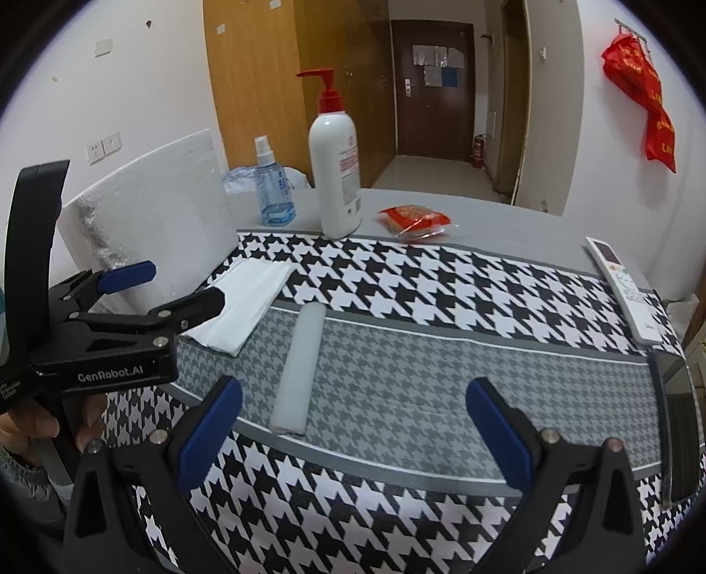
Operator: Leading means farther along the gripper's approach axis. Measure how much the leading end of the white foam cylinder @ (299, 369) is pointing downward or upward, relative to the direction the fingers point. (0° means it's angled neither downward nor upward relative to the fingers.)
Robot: up by 30 degrees
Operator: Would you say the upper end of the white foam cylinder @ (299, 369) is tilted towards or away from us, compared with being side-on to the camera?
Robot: away
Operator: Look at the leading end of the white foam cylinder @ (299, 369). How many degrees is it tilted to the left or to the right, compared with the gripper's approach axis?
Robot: right by 5 degrees
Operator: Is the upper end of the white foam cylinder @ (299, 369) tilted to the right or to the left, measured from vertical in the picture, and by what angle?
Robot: right by 12 degrees
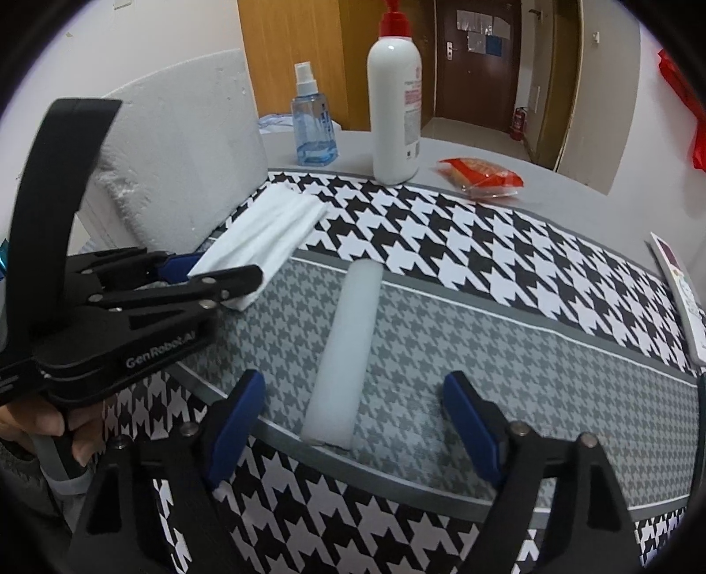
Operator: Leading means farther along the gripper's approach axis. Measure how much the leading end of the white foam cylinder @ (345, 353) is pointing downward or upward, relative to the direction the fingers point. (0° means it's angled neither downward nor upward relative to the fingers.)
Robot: up by 38 degrees
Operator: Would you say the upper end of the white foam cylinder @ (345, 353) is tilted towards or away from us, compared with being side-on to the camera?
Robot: away
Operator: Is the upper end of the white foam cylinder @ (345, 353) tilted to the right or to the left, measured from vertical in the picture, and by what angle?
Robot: right by 13 degrees
